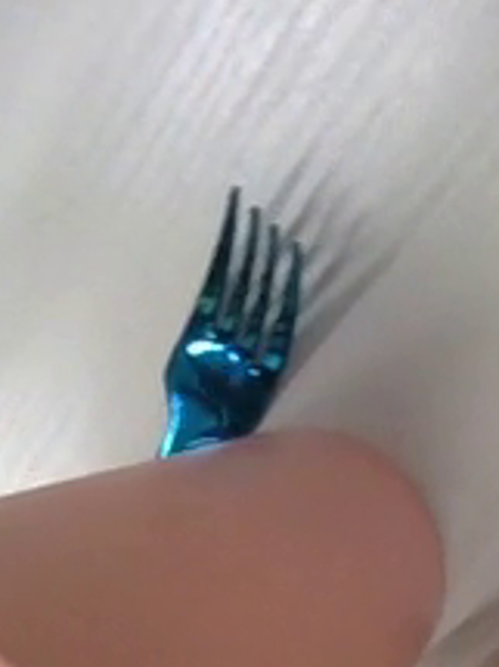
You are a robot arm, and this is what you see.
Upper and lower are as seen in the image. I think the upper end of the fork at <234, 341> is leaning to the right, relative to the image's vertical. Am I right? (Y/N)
Y
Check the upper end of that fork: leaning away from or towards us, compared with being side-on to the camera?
Towards.
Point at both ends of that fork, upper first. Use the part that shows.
<280, 209> and <190, 466>
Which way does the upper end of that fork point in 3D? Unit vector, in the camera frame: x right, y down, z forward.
x=0.34, y=-0.89, z=-0.32
